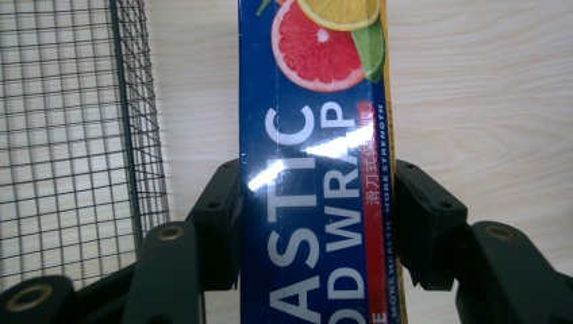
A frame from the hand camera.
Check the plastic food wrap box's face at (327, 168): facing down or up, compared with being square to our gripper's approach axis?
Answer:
Up
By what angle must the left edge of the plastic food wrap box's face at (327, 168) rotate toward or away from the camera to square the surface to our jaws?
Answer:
Turn it toward the camera by 1°
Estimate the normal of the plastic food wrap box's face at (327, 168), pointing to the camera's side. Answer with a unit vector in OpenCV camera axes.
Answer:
x=-0.01, y=-0.16, z=-0.99
